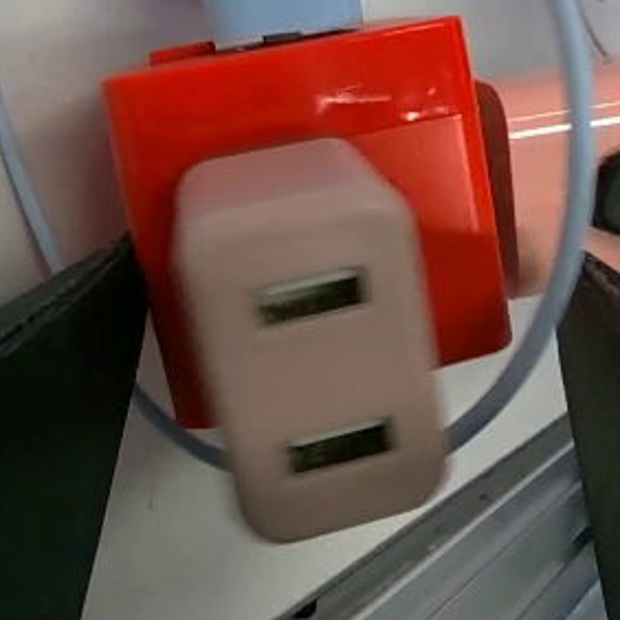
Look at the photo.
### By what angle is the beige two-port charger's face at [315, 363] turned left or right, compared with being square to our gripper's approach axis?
Right by 8 deg.

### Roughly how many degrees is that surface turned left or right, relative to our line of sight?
Right by 1 deg.

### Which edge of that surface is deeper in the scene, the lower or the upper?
The lower edge.

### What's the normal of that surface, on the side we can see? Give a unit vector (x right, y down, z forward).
x=0.01, y=0.28, z=-0.96

